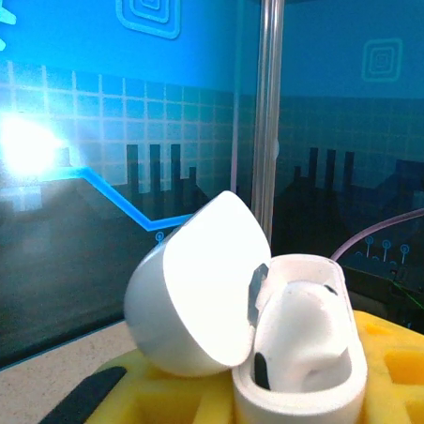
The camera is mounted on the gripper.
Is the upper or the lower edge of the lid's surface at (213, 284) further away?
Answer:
upper
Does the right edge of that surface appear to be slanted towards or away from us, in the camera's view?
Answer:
away
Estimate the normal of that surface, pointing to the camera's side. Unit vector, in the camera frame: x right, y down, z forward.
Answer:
[0.74, -0.46, -0.50]
